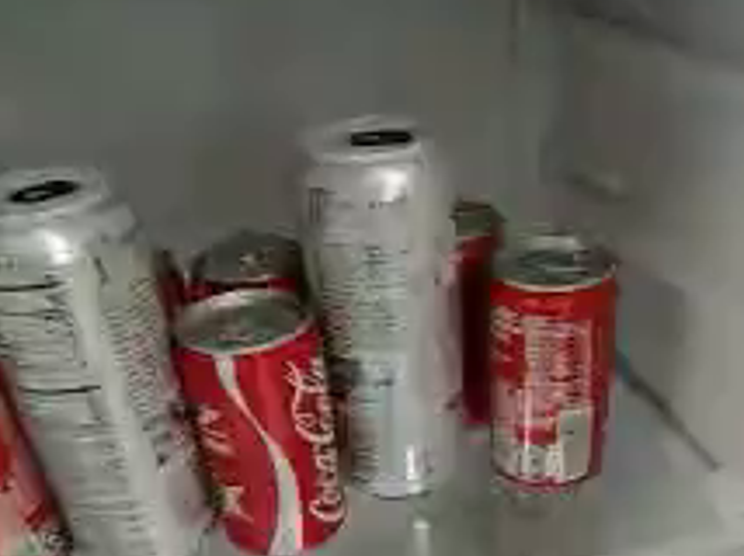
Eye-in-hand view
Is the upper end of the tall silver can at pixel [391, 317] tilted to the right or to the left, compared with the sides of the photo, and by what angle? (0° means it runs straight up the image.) 7° left
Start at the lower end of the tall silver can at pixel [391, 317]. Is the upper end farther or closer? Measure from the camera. Closer
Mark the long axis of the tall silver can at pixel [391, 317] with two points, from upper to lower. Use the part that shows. [366, 118] and [414, 494]
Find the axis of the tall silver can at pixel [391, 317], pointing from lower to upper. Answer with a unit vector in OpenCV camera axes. (-0.13, -0.95, -0.30)
